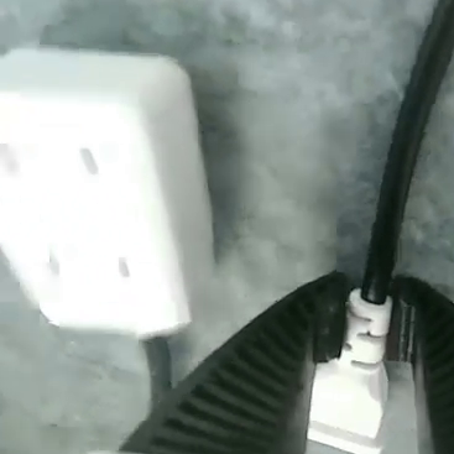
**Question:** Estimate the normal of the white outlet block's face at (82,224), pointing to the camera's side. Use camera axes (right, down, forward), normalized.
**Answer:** (-0.23, 0.59, -0.77)

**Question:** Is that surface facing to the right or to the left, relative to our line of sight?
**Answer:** To the left.

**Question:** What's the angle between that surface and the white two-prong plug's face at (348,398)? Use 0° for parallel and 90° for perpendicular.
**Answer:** 2 degrees.

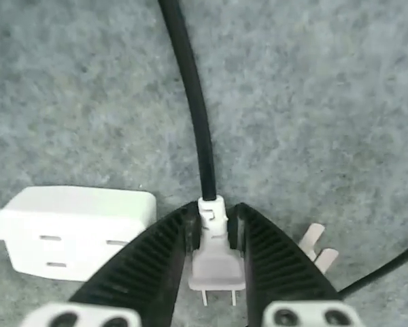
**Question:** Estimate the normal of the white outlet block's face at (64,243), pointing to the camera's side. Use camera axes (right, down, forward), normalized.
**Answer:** (-0.02, 0.46, -0.89)

